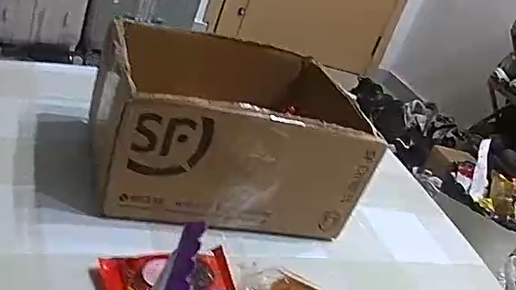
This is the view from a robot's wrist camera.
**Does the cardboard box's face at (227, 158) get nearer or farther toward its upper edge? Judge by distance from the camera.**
nearer

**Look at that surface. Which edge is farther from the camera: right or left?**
the right edge

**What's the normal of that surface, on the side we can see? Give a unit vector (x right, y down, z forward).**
x=0.24, y=0.48, z=-0.84

